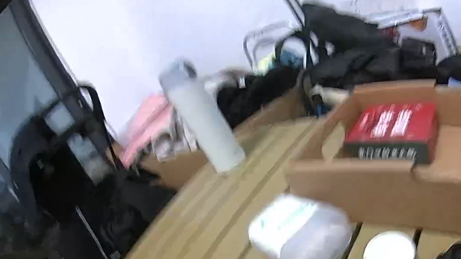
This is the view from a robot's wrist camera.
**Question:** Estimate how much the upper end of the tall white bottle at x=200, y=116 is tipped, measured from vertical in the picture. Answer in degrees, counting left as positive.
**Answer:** 32

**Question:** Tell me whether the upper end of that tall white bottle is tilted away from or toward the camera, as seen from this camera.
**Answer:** toward

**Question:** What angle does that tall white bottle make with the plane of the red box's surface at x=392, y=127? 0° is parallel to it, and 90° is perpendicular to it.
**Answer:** 87°

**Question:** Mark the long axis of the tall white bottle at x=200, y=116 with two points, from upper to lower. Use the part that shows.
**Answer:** x=168, y=64 and x=233, y=168

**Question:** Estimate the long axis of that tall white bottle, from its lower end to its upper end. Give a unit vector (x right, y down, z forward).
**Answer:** (-0.49, -0.84, -0.25)

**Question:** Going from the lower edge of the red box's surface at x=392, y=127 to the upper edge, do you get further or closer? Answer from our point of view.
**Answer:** further

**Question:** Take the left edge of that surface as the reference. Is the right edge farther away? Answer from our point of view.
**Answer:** no

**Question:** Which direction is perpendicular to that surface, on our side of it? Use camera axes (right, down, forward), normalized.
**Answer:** (-0.53, -0.81, -0.26)

